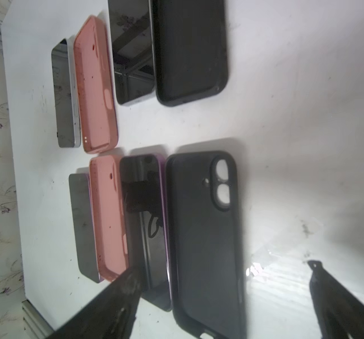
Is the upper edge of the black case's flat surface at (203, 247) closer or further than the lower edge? Closer
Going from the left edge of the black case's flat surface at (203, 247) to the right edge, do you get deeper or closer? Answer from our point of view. Closer
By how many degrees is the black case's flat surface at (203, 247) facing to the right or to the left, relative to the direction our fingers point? To the left by 34°
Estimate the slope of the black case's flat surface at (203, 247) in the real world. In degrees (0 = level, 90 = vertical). 1°
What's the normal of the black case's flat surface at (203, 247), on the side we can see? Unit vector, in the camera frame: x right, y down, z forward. [-0.69, 0.07, -0.72]
